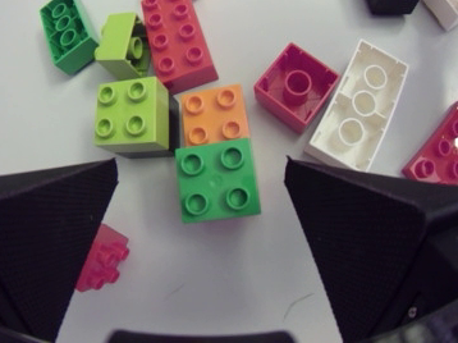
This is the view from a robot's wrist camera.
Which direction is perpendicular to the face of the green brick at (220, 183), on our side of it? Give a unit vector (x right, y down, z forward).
[-0.14, -0.10, -0.99]
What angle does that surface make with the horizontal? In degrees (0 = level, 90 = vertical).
1°
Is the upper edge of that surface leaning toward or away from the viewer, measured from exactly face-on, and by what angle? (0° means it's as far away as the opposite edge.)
3° away
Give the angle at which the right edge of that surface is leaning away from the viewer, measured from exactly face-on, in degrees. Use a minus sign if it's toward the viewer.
-10
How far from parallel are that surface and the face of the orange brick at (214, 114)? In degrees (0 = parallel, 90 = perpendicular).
4°
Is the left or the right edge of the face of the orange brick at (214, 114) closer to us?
right
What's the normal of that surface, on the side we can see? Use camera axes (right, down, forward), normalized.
[-0.12, -0.03, -0.99]
